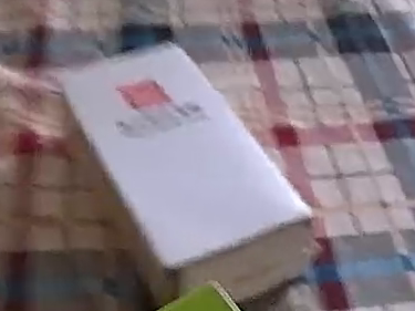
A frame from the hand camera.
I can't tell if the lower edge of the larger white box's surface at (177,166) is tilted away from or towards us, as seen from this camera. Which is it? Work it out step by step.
Normal (right, down, forward): (0.09, -0.72, -0.69)
Result: Towards.
